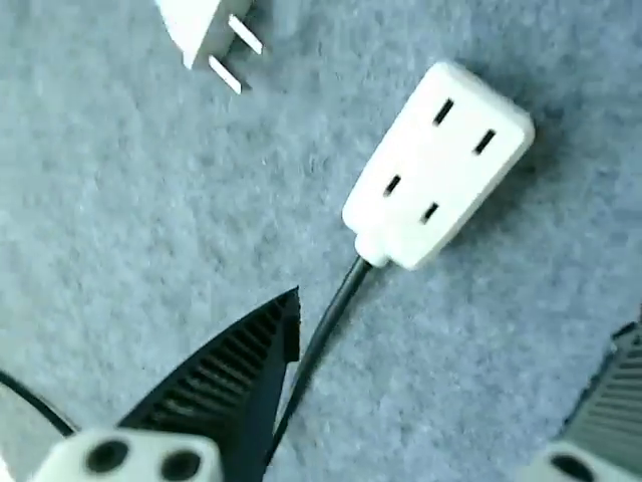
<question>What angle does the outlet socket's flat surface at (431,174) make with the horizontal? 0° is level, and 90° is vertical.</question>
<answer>4°</answer>
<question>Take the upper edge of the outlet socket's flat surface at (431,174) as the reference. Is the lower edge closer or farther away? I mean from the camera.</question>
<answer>farther away</answer>
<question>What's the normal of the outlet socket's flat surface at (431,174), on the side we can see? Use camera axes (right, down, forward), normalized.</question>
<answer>(-0.42, 0.32, -0.85)</answer>
